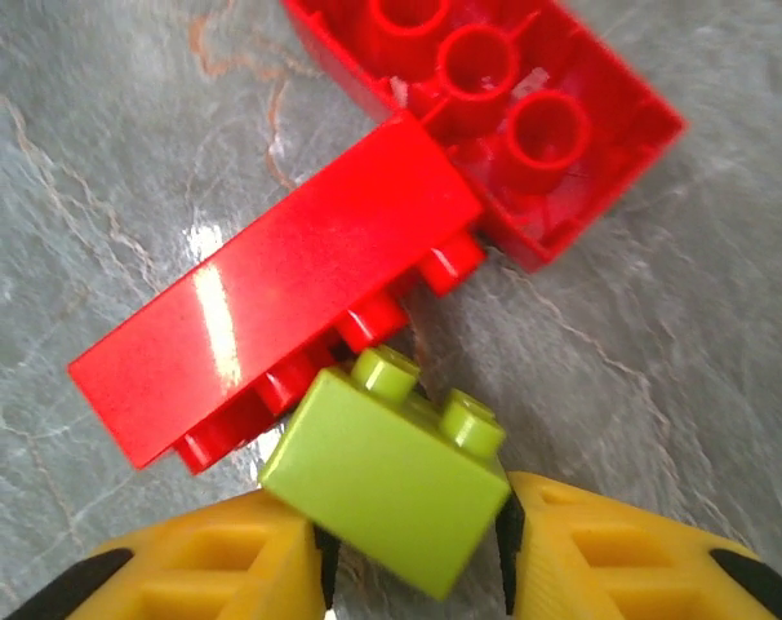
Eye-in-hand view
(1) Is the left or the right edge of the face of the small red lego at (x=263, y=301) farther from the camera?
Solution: Left.
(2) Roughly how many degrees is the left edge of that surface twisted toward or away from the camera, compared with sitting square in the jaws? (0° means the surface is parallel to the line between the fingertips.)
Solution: 3° away.
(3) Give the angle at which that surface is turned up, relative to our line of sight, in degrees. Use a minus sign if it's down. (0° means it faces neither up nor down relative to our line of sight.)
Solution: 3
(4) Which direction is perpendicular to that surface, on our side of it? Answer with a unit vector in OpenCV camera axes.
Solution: x=-0.11, y=-0.04, z=-0.99
